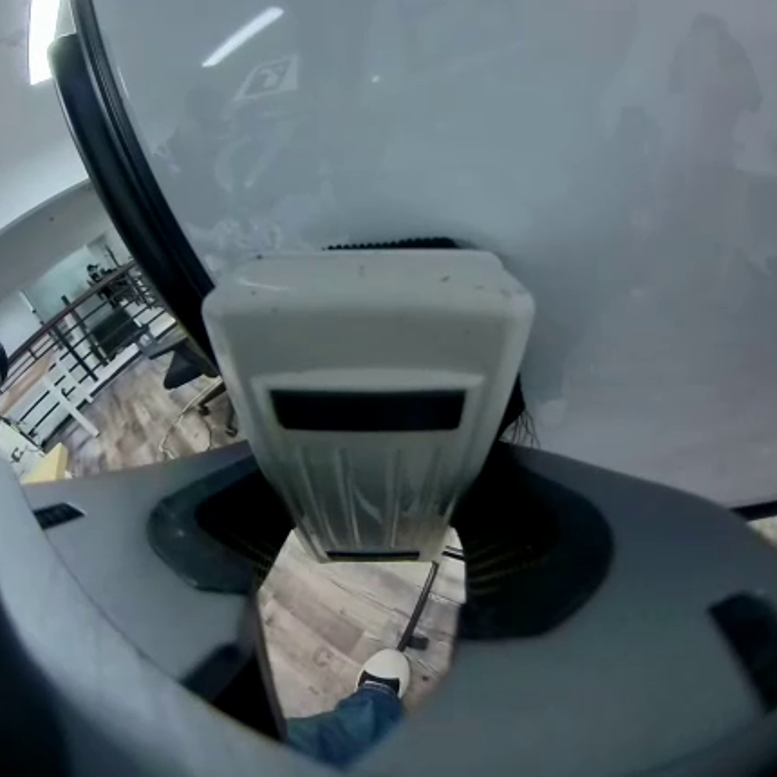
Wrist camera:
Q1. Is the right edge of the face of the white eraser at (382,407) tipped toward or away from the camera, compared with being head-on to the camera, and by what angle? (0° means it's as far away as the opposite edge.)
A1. 2° away from the camera.

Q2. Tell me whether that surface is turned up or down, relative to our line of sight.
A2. Down.

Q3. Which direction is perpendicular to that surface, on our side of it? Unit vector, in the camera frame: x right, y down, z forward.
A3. x=0.05, y=0.63, z=-0.78

